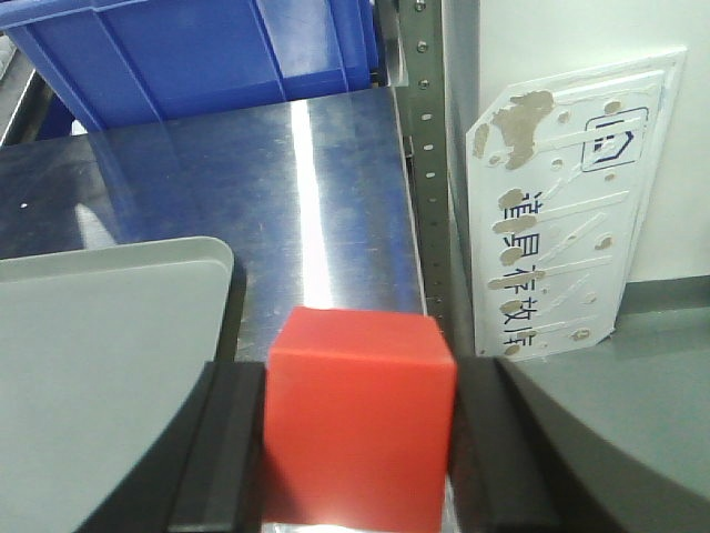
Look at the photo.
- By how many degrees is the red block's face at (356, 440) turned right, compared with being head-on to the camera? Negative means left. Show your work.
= Normal (right, down, forward): x=0.00, y=0.21, z=-0.98
Result: 0
